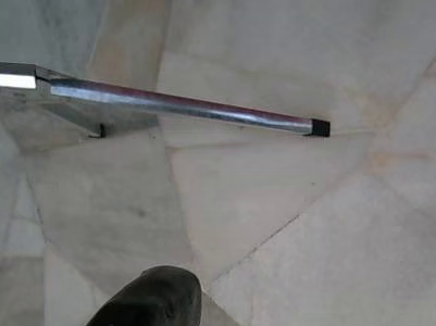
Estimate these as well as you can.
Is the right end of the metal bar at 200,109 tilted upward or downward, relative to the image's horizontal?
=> downward
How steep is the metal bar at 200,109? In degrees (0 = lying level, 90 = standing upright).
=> 56 degrees
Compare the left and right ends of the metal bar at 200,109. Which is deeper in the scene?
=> the right end
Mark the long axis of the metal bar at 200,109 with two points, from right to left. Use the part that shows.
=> 329,129 and 49,85
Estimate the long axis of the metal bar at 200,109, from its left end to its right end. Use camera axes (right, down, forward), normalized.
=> [0.88, 0.05, 0.47]
